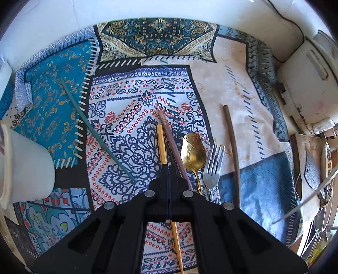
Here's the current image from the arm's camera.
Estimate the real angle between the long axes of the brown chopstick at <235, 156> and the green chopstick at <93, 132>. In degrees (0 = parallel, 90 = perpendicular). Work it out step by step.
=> Ends: upper <225, 105>; lower <238, 207>
Axis, lower to upper (right, down, forward): [-0.08, -0.97, 0.25]
Other ends: upper <60, 77>; lower <135, 181>
Other axis, lower to upper: [-0.72, -0.69, 0.10]
Result: 42°
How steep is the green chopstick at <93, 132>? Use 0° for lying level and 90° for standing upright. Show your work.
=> Ends: lower <135, 181>; upper <60, 77>
Axis, upper to lower (right, down, forward): [0.72, 0.69, -0.10]
Up: [0.16, -0.28, -0.95]
Result: 1°
